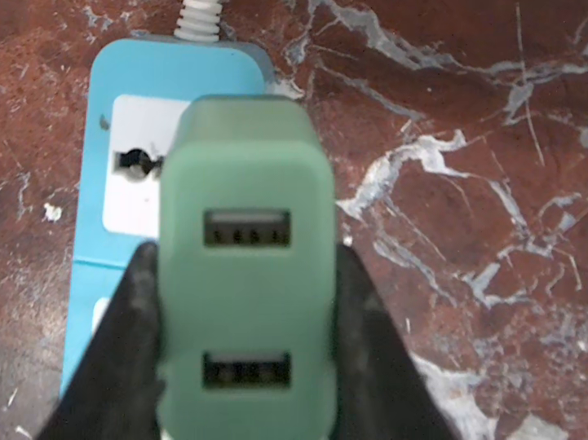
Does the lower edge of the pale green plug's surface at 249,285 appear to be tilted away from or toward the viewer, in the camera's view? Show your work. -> Normal (right, down, forward): x=0.11, y=0.31, z=-0.94
Result: Away from the viewer.
